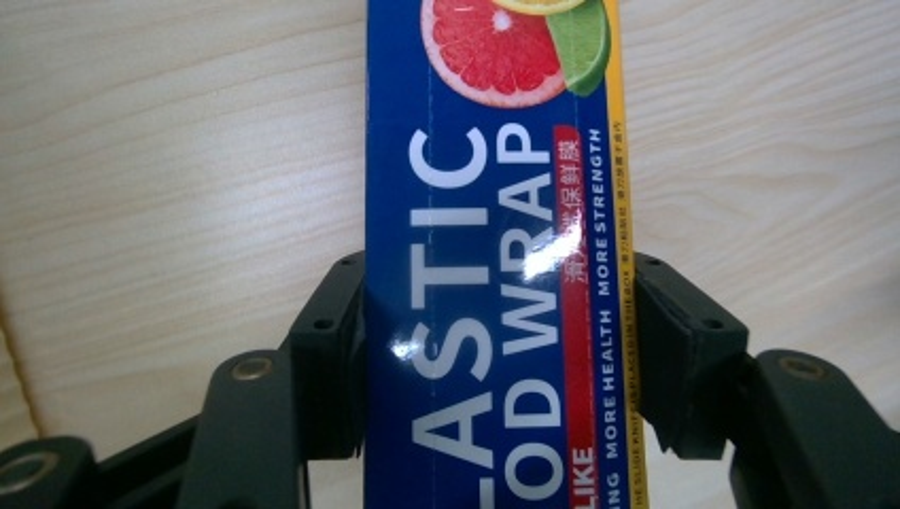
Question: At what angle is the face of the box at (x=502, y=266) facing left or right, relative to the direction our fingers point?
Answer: 4 degrees right

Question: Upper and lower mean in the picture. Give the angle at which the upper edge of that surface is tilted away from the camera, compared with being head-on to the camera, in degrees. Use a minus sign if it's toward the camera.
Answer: 6

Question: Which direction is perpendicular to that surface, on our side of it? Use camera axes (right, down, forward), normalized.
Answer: x=0.06, y=-0.13, z=-0.99

